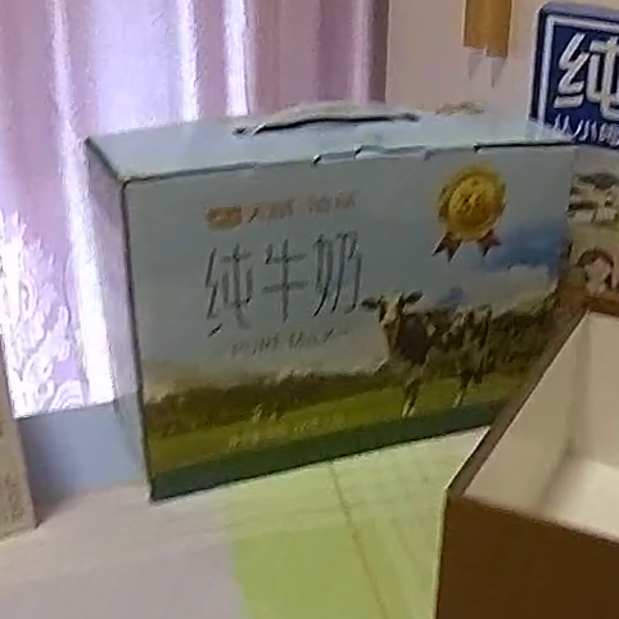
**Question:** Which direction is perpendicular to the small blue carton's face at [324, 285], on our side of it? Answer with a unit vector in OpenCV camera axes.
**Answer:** x=0.36, y=0.38, z=-0.85

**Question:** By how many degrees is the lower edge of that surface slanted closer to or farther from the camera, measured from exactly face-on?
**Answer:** 23° farther

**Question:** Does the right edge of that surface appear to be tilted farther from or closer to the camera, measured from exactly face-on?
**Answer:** Farther

